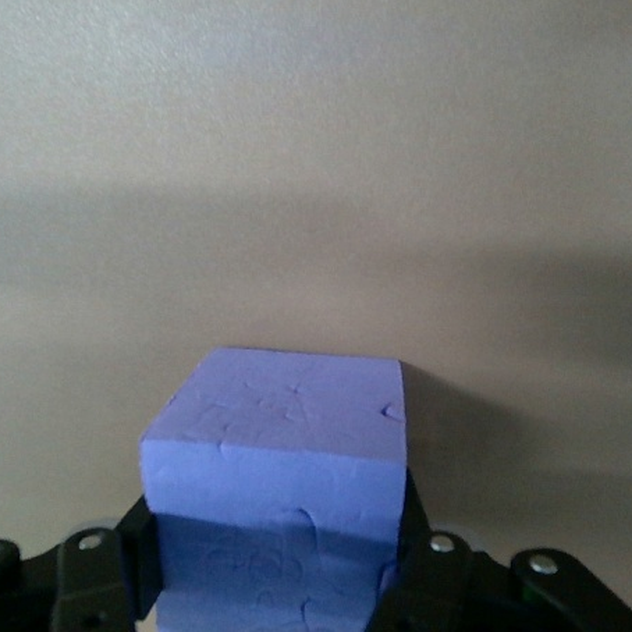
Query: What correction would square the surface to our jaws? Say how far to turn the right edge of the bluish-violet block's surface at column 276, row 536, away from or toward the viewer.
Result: turn it away from the viewer by 8 deg
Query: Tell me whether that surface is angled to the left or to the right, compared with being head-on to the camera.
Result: left
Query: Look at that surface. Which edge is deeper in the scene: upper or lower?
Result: lower
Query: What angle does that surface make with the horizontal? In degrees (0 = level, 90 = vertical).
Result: 2 deg
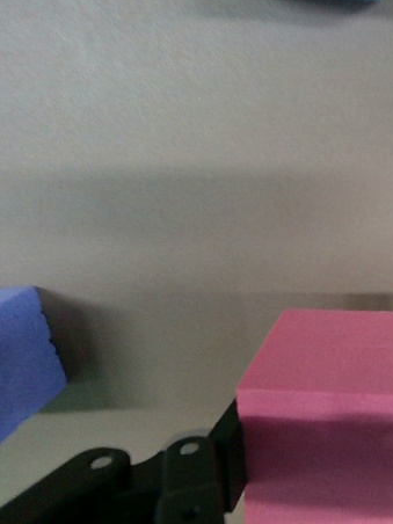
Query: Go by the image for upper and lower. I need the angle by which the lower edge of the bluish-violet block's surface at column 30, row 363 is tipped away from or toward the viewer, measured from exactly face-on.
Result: 0 deg
